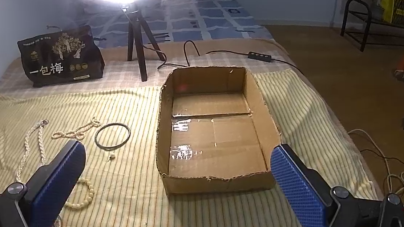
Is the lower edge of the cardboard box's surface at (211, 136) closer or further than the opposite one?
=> closer
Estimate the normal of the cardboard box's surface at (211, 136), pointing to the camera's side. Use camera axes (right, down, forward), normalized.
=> x=0.01, y=-0.75, z=-0.66
